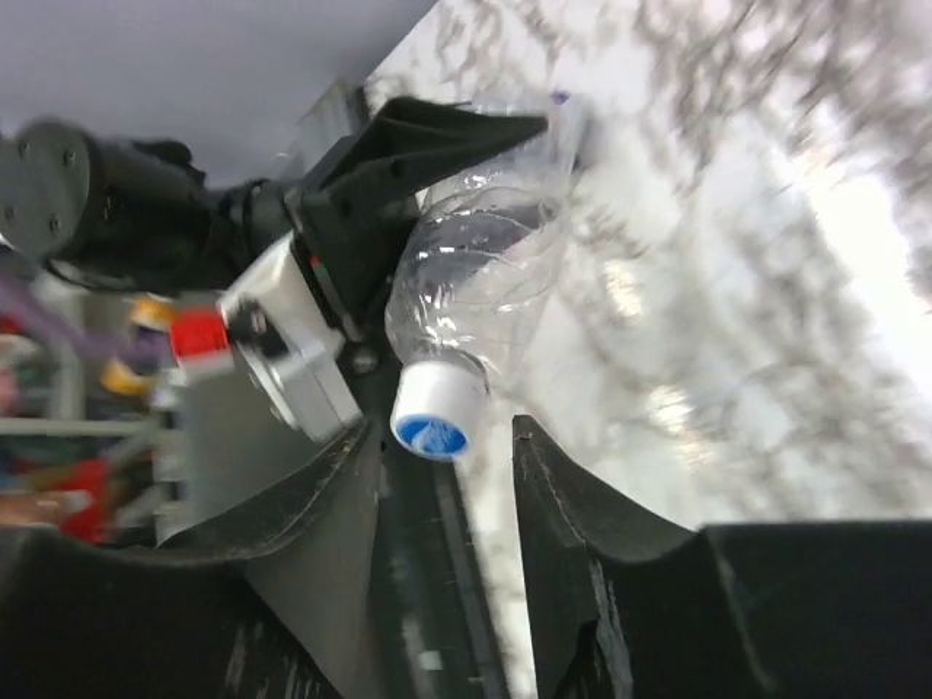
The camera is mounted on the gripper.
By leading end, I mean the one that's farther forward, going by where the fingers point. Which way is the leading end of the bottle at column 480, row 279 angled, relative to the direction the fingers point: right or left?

Right.

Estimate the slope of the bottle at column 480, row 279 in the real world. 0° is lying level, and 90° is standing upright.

32°.

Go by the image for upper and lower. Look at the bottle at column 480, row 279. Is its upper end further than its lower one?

Yep.

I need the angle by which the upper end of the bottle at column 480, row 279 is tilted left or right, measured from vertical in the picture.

Right by 23°.

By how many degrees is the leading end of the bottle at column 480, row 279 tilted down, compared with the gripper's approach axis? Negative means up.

-3

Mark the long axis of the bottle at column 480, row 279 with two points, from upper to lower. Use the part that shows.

column 558, row 93 and column 408, row 451

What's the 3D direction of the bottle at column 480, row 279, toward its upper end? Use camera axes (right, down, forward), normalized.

x=0.30, y=-0.76, z=0.58

